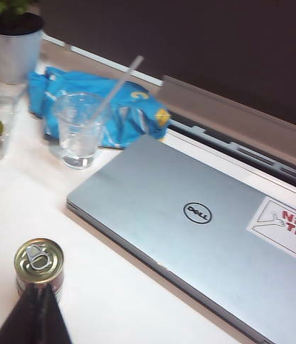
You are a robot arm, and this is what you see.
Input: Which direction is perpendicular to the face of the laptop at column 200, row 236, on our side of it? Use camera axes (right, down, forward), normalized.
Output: [0.21, -0.73, -0.66]
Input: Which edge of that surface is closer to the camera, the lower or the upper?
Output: lower
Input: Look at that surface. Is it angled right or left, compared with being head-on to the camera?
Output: right
